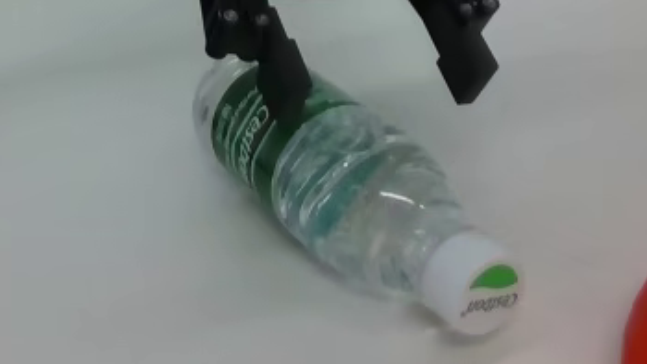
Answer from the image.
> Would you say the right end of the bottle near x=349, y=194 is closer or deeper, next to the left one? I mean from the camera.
Closer
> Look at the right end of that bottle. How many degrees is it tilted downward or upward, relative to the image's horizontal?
34 degrees downward
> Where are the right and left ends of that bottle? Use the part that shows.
x=516, y=309 and x=195, y=88
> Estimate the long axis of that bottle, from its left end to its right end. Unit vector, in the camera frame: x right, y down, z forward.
(0.66, 0.45, -0.60)
